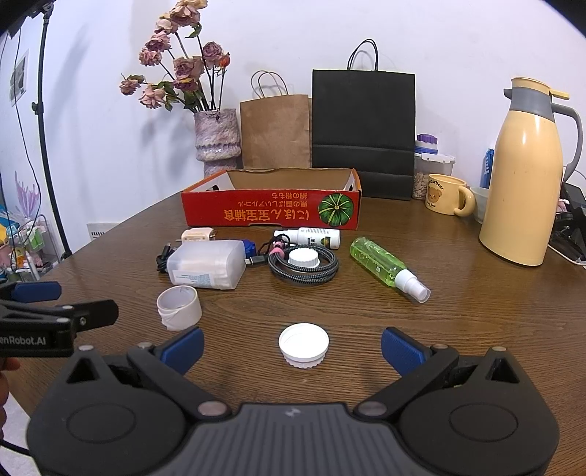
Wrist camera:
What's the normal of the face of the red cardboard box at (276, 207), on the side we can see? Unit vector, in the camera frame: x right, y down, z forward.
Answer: (-0.16, 0.46, -0.87)
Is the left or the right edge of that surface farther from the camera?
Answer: left
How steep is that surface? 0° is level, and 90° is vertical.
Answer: 87°
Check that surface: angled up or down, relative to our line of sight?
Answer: down
